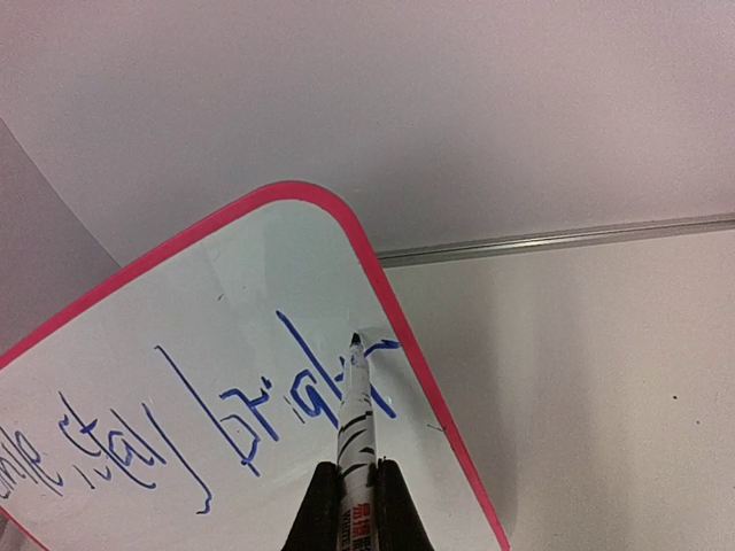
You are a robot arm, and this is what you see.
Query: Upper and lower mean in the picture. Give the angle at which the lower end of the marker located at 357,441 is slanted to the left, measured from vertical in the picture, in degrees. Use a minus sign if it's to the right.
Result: 0
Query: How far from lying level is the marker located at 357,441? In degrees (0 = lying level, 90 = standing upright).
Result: 22°
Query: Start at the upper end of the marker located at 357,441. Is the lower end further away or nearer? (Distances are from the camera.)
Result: Nearer
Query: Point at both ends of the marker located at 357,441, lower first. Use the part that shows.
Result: 357,550 and 357,333
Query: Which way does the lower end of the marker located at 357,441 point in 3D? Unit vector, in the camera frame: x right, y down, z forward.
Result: (0.02, 0.33, -0.94)
